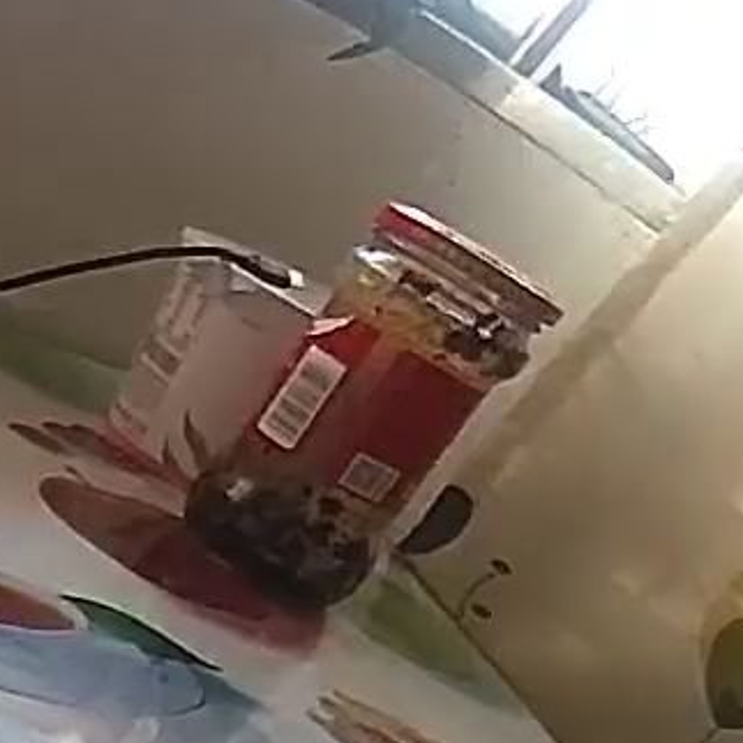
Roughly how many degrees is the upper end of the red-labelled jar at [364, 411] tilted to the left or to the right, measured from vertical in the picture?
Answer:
32° right
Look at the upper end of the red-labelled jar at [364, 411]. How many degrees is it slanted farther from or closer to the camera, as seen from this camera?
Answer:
8° closer
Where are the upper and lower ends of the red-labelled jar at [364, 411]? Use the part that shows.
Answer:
[475, 242] and [258, 585]
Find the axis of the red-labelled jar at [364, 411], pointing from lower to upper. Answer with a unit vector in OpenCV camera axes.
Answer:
x=0.50, y=-0.86, z=-0.10
